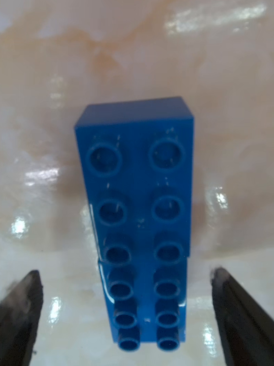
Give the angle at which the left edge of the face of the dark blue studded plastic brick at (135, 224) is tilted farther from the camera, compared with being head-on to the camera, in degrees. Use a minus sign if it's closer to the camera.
-1
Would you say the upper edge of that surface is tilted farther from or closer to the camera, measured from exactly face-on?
closer to the camera
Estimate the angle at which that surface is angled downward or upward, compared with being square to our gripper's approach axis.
upward by 2°
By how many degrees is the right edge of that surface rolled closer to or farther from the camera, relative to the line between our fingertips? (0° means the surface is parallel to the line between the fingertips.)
closer to the camera by 1°
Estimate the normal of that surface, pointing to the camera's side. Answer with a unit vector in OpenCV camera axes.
[0.02, 0.52, -0.85]
